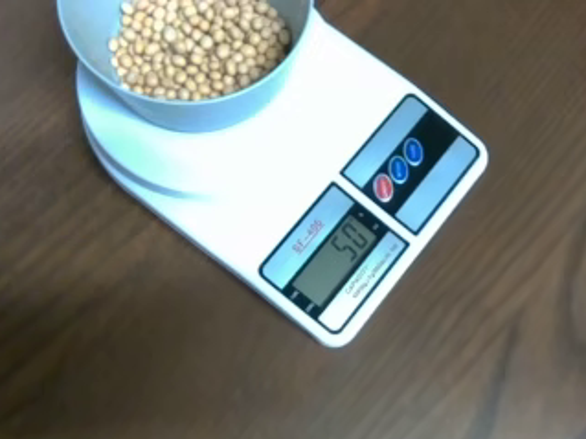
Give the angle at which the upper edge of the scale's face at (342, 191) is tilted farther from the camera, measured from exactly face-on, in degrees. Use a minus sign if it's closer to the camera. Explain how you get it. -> Normal (right, down, forward): (0.08, -0.34, -0.94)
Result: 22
